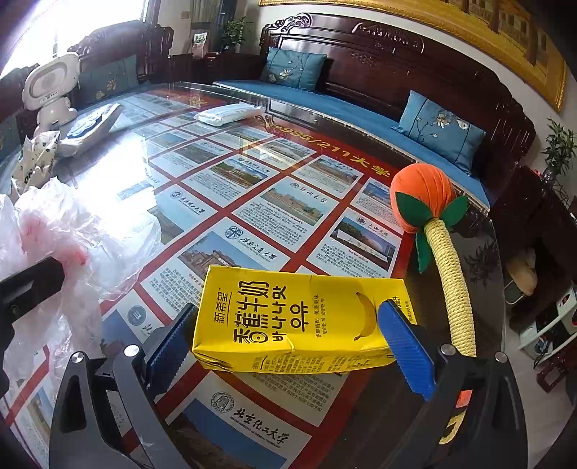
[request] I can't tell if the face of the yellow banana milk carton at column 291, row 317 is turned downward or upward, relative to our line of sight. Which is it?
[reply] Up.
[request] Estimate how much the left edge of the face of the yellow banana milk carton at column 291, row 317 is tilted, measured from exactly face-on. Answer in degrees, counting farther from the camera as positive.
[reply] -12
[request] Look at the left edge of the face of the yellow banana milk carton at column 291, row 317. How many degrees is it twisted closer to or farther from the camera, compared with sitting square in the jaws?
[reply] Closer by 10 degrees.
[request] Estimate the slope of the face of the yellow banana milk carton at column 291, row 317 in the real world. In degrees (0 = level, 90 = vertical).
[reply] 1 degree.
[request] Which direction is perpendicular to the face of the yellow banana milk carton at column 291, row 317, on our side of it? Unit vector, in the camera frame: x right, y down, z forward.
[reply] (0.18, -0.67, -0.72)
